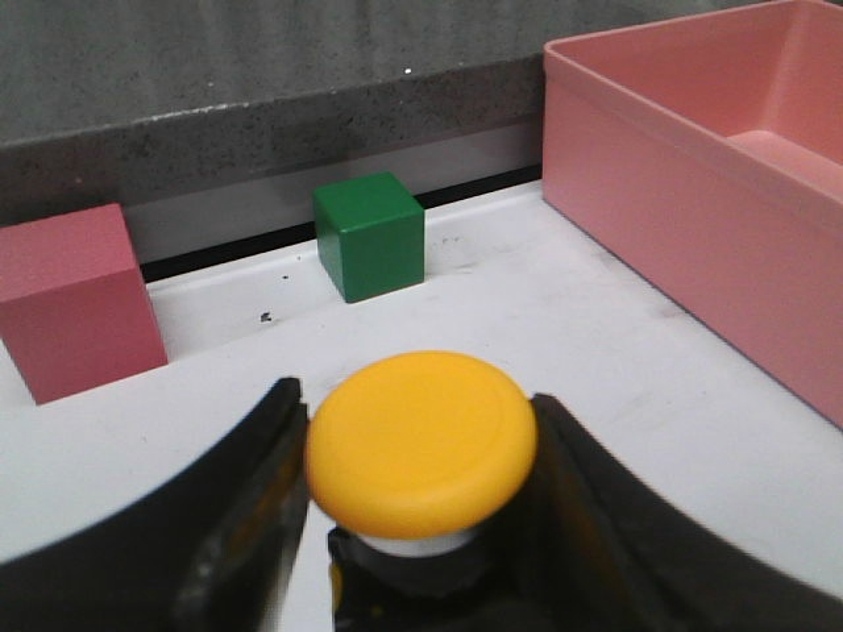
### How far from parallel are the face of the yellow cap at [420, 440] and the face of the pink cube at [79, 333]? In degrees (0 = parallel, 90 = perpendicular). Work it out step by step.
Normal (right, down, forward): x=-0.05, y=-0.82, z=-0.57
Other normal: x=0.45, y=0.58, z=-0.68
Result: 84°

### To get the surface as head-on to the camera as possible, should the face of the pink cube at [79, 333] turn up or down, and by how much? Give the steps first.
Normal (right, down, forward): x=0.45, y=0.58, z=-0.68
Result: Turn it 37° up

